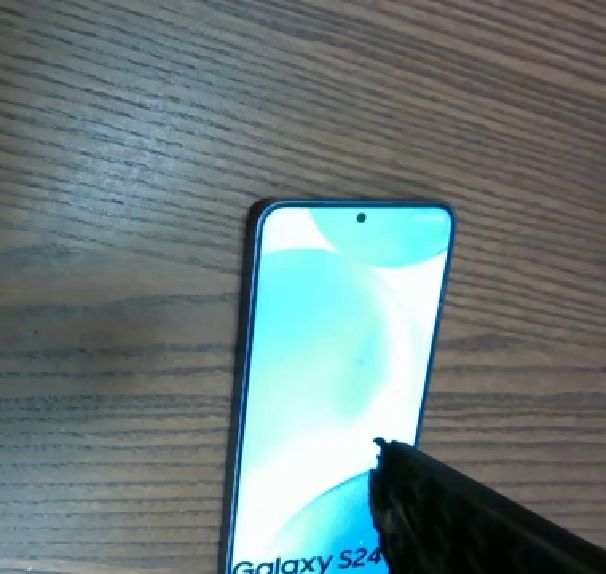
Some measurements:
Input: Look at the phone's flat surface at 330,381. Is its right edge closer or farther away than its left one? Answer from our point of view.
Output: Farther away
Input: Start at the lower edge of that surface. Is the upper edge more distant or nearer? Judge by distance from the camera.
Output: Nearer
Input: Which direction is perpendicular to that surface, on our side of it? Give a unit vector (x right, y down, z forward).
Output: (0.48, 0.24, -0.84)
